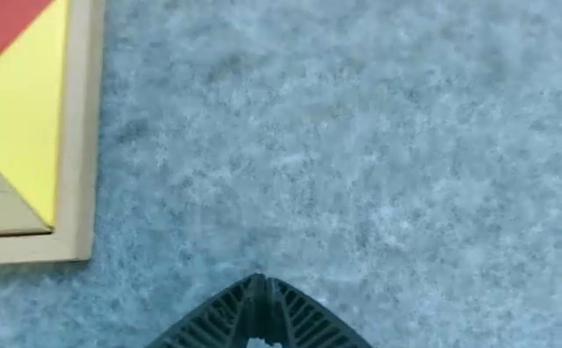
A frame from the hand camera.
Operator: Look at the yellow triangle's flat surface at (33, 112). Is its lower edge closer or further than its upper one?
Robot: Closer
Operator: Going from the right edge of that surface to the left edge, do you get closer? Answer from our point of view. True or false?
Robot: False
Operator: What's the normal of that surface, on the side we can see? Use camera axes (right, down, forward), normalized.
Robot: (-0.12, -0.25, -0.96)
